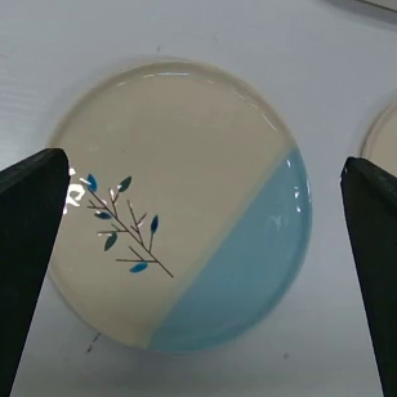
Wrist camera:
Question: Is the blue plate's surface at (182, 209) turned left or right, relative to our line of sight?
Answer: right

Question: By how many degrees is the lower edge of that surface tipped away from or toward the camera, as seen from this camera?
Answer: toward the camera by 4°

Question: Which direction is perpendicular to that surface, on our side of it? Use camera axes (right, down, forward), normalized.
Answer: (0.33, -0.09, -0.94)

